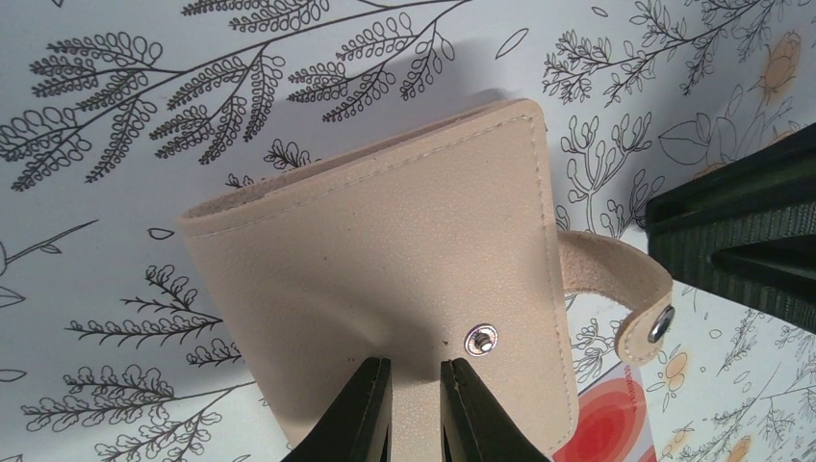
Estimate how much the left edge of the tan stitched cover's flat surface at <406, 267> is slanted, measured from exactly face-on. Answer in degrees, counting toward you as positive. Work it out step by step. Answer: Normal (right, down, forward): [0.35, 0.33, -0.88]
Result: 23
